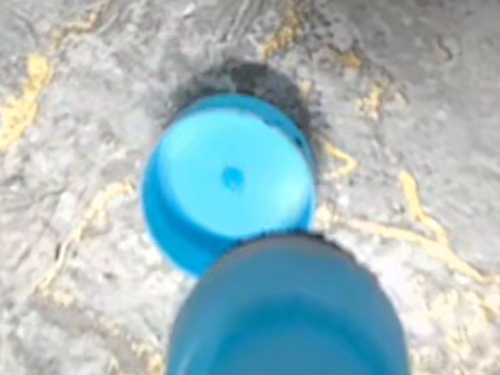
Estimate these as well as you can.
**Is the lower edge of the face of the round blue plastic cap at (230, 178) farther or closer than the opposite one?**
farther

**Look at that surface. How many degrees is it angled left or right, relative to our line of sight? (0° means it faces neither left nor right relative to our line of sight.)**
7 deg left

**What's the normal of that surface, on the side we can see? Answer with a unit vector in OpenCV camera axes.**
(-0.09, 0.48, -0.87)

